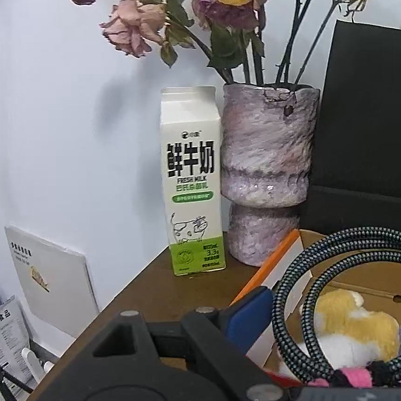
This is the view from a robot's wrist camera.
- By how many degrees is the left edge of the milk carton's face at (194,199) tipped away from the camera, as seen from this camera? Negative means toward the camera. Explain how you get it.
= Normal (right, down, forward): x=0.14, y=0.34, z=-0.93
Result: -7
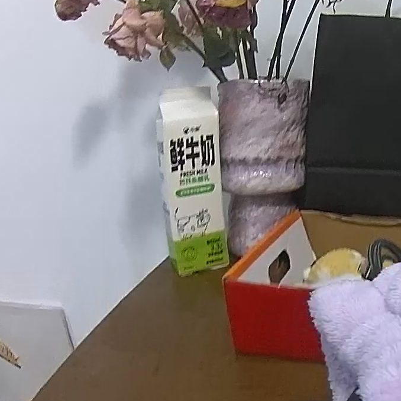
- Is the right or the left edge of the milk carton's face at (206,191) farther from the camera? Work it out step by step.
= Normal (right, down, forward): x=0.22, y=0.18, z=-0.96
Result: right
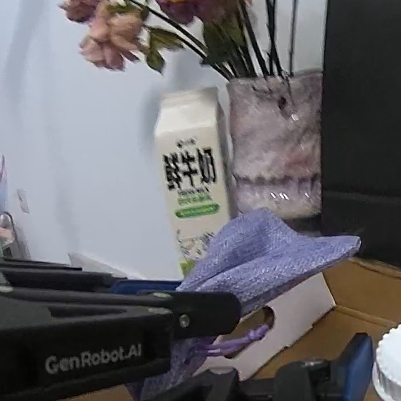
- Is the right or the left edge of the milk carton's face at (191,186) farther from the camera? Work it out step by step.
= Normal (right, down, forward): x=-0.19, y=0.28, z=-0.94
Result: left
